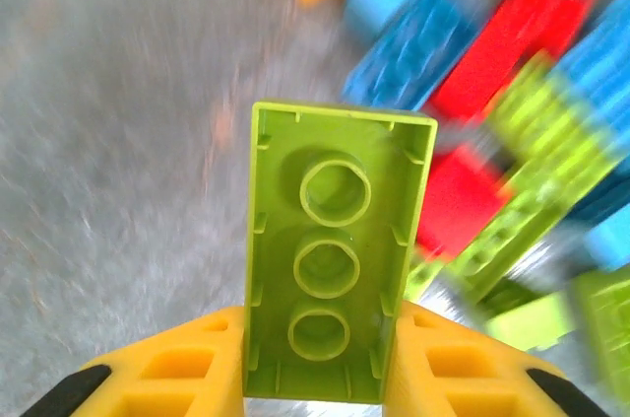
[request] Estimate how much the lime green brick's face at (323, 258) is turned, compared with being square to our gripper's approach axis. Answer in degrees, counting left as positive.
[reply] -6
